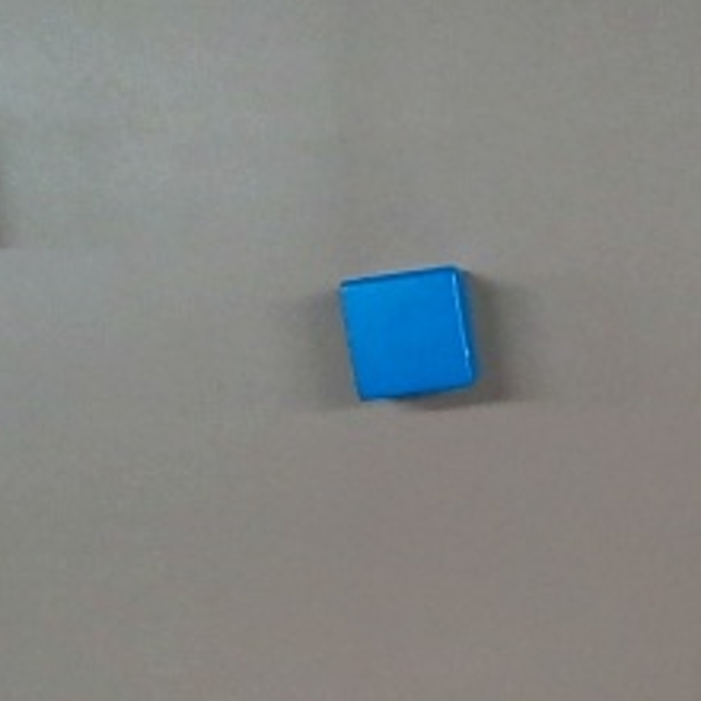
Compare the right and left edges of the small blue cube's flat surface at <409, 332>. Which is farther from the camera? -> The left edge.
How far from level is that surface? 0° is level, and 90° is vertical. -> 3 deg.
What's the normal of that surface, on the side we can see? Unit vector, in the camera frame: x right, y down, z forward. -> [-0.21, 0.03, -0.98]
